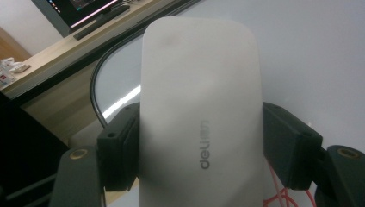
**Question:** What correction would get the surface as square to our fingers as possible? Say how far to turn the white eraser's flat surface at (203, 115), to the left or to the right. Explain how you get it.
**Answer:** Normal (right, down, forward): [0.11, -0.14, -0.98]
Fingers: [0.00, -0.32, 0.95]
Result: turn it 7 degrees left

